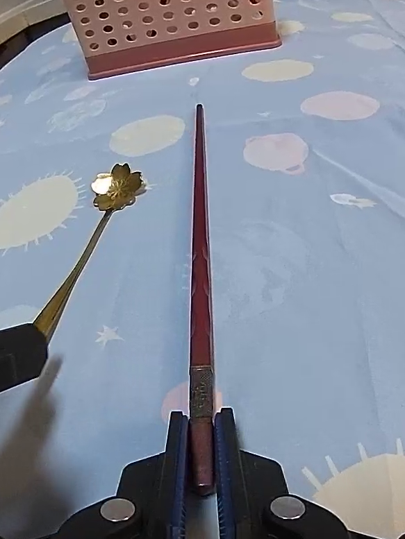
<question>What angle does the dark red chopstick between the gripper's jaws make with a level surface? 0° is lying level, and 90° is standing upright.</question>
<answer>1°.</answer>
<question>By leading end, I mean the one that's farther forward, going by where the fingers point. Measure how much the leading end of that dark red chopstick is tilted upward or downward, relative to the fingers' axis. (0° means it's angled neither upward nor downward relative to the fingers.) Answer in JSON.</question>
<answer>{"direction": "up", "degrees": 37}</answer>
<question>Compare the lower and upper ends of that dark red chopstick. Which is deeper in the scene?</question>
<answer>Upper.</answer>
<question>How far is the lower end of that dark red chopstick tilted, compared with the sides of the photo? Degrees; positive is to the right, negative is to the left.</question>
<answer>0</answer>
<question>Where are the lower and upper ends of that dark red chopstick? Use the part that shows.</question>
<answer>(202, 495) and (199, 105)</answer>
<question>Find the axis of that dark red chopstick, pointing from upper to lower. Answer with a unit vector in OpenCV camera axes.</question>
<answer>x=0.01, y=0.71, z=-0.71</answer>
